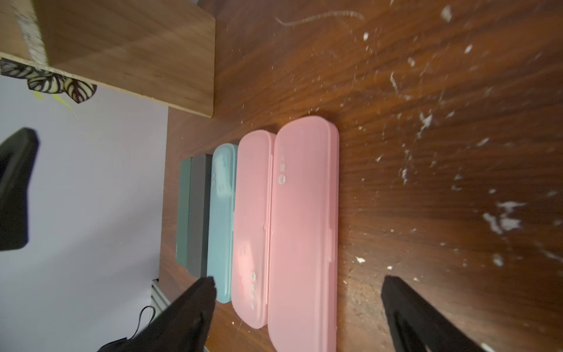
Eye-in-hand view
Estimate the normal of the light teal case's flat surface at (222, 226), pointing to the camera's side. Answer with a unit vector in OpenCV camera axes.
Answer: [-0.70, -0.09, -0.71]
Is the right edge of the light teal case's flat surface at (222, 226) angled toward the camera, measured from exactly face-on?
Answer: yes
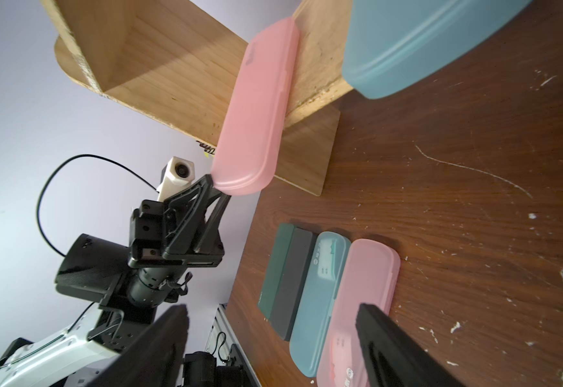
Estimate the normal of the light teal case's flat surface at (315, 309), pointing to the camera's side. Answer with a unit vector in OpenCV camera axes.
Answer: [-0.81, -0.33, -0.49]
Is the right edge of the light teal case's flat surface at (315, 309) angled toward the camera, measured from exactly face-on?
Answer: yes
